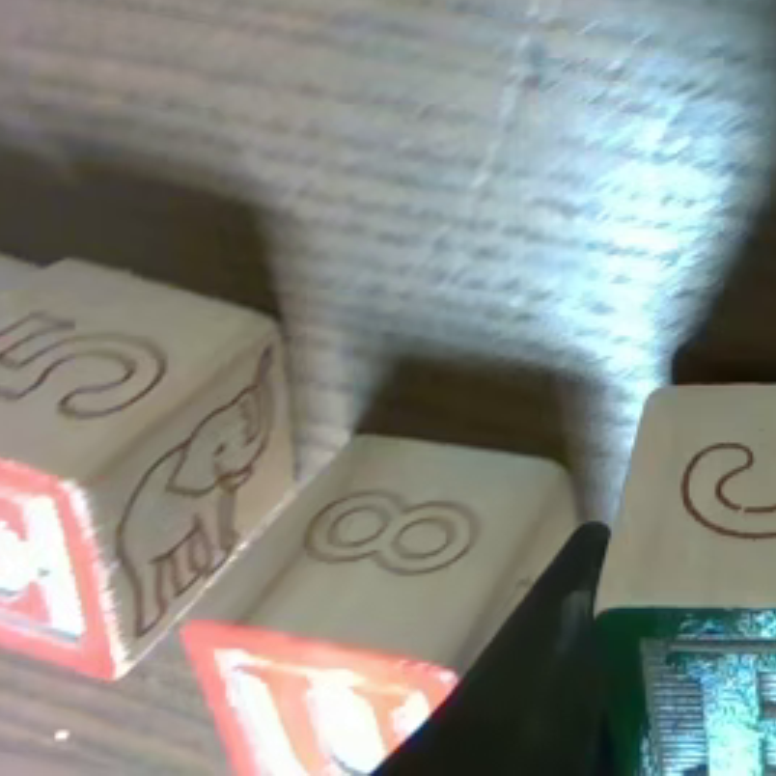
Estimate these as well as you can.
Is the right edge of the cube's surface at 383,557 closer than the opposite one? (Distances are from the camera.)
yes
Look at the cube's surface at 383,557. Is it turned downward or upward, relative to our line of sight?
up
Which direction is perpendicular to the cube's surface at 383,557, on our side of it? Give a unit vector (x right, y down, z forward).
(-0.20, -0.80, -0.57)
